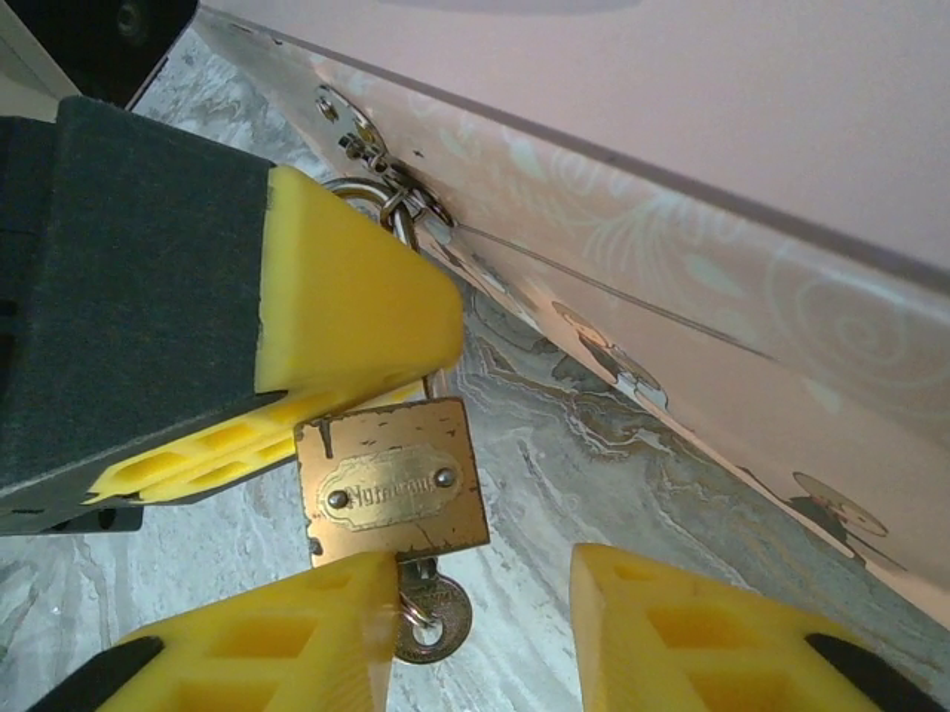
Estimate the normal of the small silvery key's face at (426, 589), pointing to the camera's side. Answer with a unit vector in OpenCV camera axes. [0.11, -0.28, -0.95]
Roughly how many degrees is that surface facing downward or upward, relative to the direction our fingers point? up by 41 deg
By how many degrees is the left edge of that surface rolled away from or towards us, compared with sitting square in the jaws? towards by 7 deg
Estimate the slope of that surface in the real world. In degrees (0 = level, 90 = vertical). 41 deg
